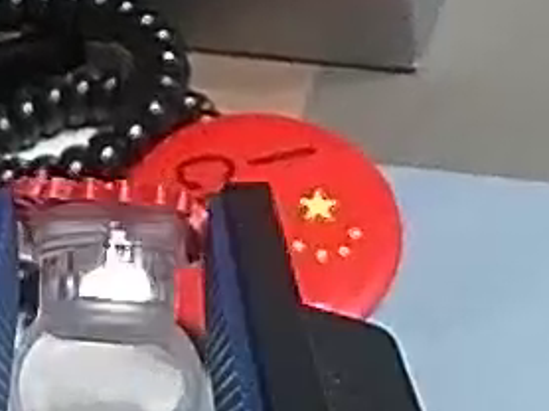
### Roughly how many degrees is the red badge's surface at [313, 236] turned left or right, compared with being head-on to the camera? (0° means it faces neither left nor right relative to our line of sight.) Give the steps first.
Normal (right, down, forward): x=0.10, y=-0.56, z=-0.82
Result: Right by 9°

